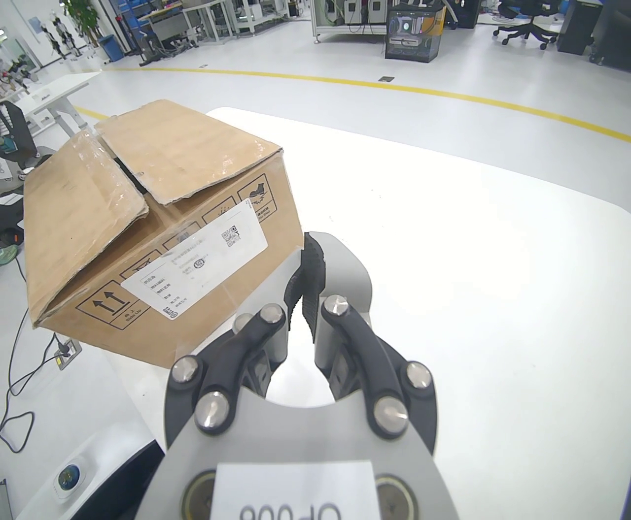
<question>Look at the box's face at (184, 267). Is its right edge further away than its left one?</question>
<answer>yes</answer>
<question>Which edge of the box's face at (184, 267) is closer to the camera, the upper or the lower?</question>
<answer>the upper edge</answer>
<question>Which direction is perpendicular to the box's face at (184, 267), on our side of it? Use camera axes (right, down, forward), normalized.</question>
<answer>(0.69, 0.54, -0.49)</answer>
